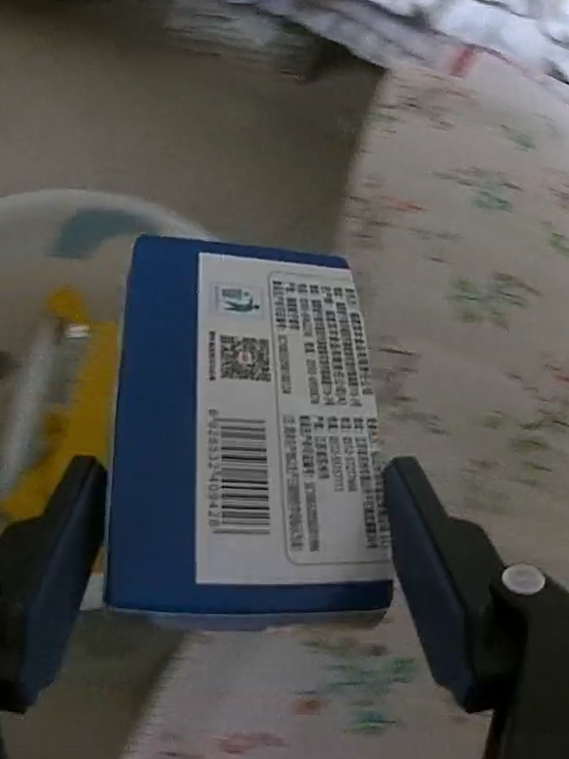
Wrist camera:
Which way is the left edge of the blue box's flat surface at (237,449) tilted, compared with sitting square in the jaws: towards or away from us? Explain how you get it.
Normal (right, down, forward): [0.24, -0.46, -0.85]
Line between the fingertips: [1.00, 0.00, 0.08]
Result: Towards
